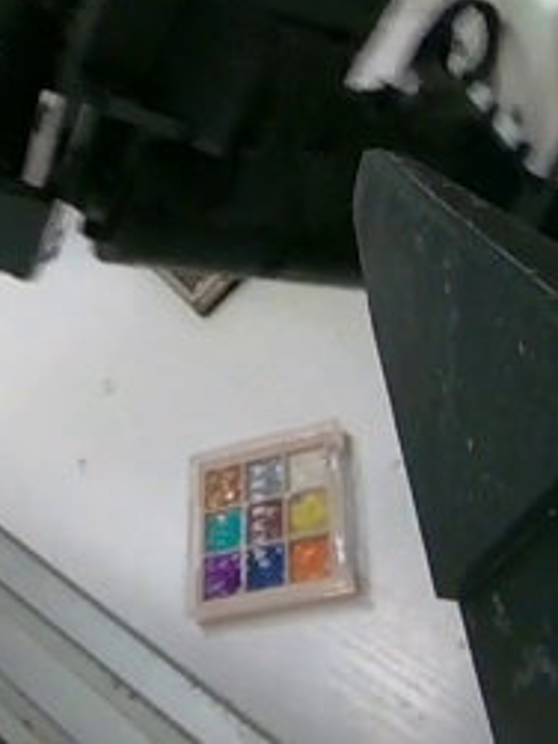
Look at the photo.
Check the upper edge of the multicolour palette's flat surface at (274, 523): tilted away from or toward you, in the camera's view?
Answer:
away
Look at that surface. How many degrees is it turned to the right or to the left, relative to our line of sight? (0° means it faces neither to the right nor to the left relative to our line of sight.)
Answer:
left by 30°
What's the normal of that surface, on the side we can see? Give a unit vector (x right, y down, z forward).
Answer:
(-0.45, -0.51, -0.73)
